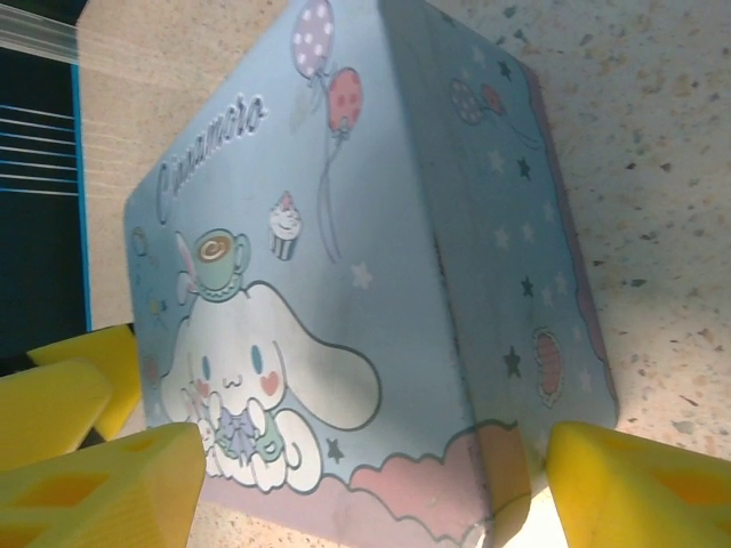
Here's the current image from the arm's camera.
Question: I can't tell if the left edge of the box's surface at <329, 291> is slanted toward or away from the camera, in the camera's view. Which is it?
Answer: Away from the camera

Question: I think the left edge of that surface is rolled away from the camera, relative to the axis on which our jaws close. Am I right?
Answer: Yes

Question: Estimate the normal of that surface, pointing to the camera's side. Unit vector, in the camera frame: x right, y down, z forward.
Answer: [-0.72, 0.04, -0.69]

